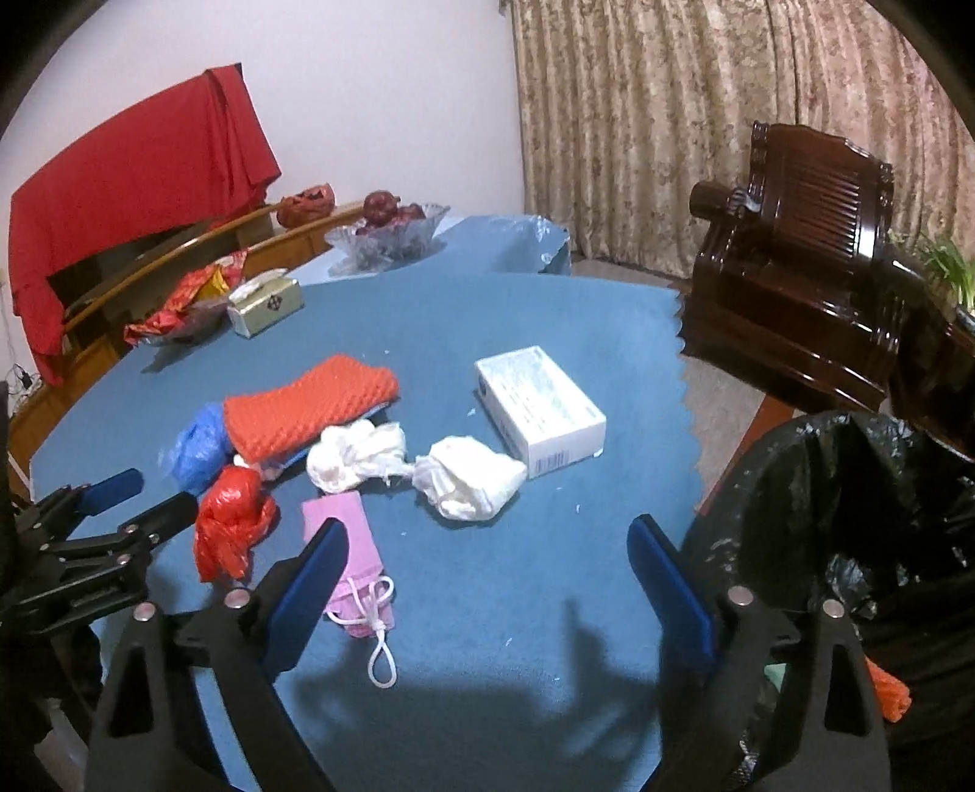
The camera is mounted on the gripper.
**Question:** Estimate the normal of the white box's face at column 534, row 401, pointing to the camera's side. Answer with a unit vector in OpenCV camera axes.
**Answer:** (-0.10, -0.79, -0.60)

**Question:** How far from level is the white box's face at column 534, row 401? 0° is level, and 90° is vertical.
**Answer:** 1°

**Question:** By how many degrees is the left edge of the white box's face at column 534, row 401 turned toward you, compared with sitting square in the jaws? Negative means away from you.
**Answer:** -6

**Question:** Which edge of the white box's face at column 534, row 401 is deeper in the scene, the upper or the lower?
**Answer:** upper

